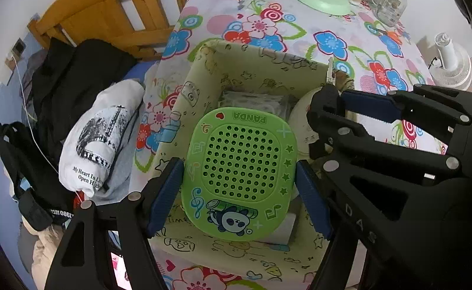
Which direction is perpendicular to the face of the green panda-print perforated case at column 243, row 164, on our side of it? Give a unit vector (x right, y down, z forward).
(-0.05, -0.16, -0.99)
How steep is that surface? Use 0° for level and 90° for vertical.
5 deg.
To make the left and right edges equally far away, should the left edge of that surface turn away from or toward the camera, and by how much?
0 deg.
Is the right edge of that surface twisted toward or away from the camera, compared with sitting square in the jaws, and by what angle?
3 deg toward the camera.
